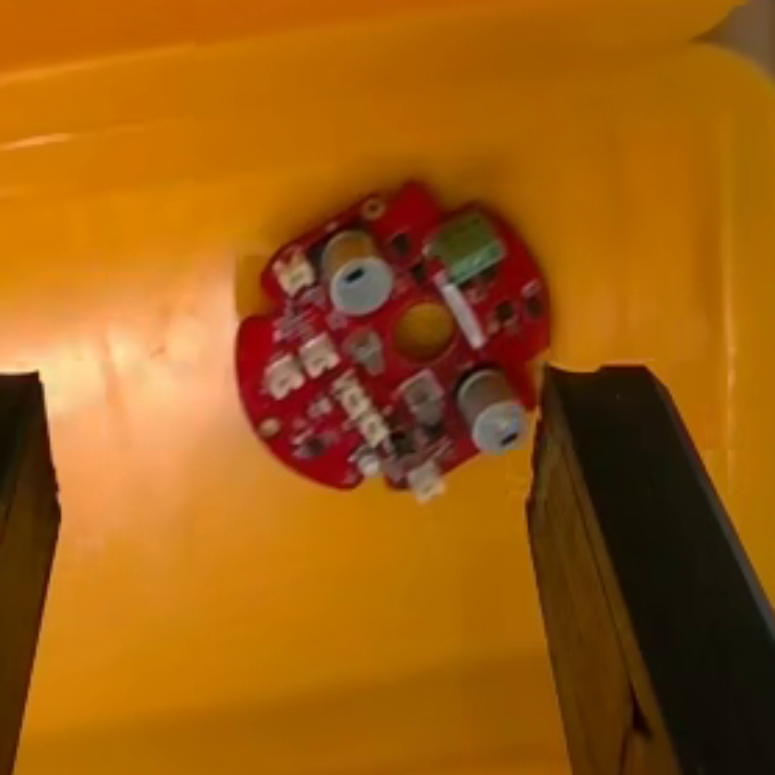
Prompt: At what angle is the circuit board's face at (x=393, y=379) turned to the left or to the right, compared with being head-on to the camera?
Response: right by 20°

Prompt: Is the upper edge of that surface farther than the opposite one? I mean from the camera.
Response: nope

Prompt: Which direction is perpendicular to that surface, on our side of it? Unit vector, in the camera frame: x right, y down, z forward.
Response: (0.27, 0.57, -0.77)

